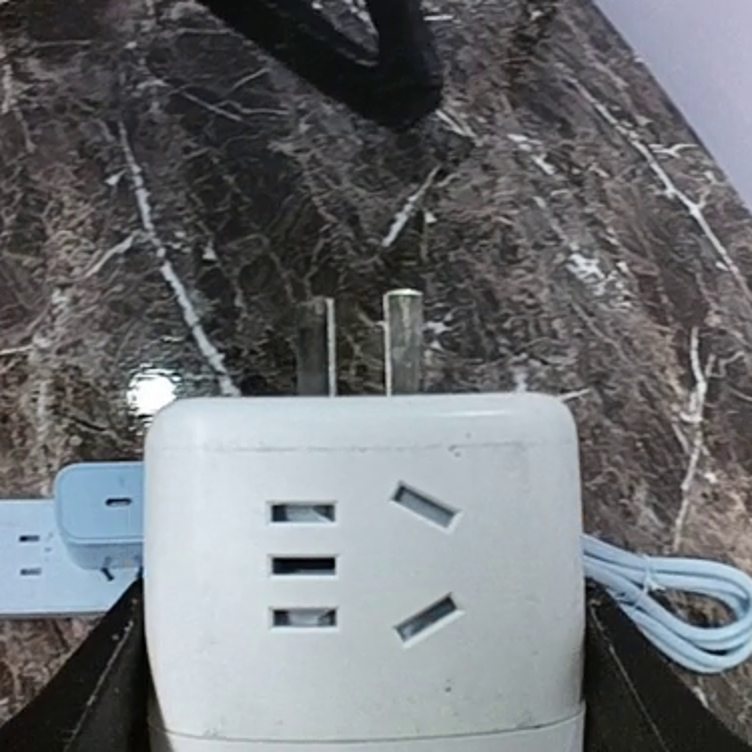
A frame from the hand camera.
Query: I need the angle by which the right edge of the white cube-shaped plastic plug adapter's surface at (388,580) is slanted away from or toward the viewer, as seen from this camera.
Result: 4° away from the viewer.
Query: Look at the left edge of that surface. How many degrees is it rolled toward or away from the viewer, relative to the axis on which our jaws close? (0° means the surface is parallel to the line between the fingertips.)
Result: 3° toward the viewer.
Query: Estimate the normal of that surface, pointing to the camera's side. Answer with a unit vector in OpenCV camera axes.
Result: x=0.06, y=-0.17, z=-0.98
